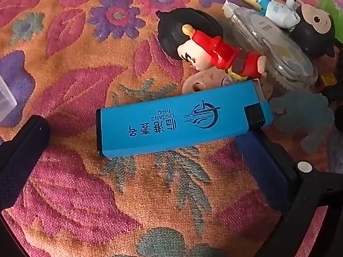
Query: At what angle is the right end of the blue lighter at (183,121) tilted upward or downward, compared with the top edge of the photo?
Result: Upward by 12°
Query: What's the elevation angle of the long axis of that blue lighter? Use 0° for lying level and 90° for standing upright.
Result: 12°
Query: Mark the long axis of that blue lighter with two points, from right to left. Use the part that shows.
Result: (268,99) and (95,136)
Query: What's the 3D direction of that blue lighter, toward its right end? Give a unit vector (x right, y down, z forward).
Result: [0.98, -0.19, -0.01]
